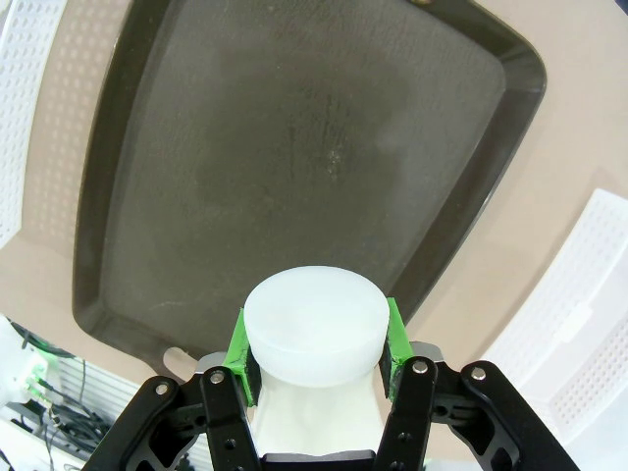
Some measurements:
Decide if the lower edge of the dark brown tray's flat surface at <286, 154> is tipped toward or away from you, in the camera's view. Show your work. Normal (right, down, forward): [0.01, 0.42, -0.91]
Result: away
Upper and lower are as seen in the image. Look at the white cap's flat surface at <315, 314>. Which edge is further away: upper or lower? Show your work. Normal (right, down, forward): [0.02, -0.87, -0.49]
Result: upper
